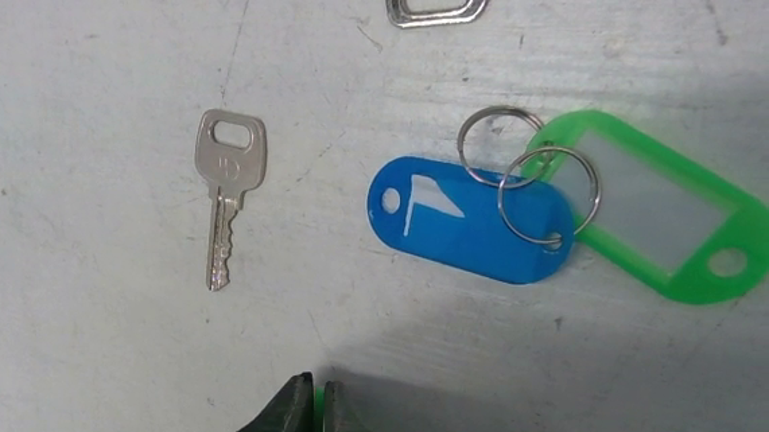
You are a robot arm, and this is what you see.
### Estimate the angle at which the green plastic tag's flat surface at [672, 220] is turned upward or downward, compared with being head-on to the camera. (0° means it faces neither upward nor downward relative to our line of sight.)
down by 5°

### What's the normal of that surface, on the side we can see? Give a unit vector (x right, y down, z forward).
[-0.42, 0.08, -0.90]

